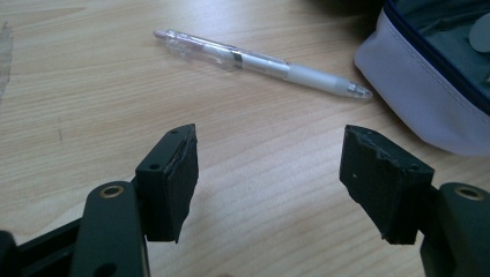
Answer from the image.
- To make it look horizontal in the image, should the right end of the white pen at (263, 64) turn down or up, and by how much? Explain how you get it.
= Ends: right (372, 94); left (153, 35)
Result: Turn it up by 15°
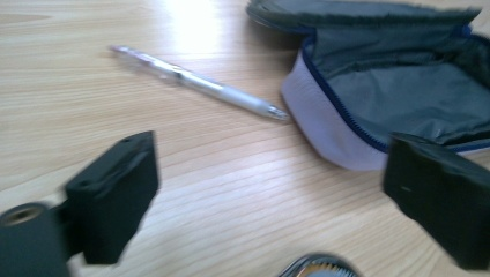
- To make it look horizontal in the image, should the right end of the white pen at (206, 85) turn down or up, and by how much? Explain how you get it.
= Ends: right (288, 118); left (110, 47)
Result: Turn it up by 22°
